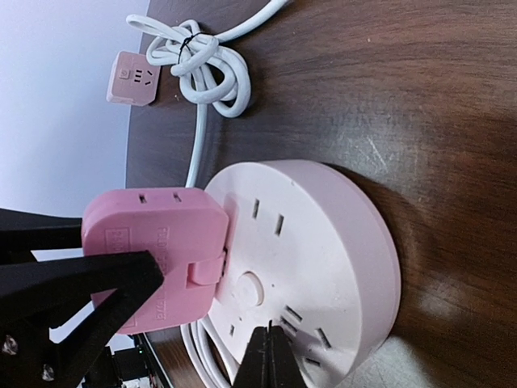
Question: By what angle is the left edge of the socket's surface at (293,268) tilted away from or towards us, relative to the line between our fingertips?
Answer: 48° away.

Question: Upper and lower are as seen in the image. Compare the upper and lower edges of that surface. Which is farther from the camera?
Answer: Lower.

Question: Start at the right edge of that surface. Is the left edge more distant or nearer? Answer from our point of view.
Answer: More distant.

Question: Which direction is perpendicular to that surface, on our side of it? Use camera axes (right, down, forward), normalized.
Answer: (-0.76, 0.07, -0.65)

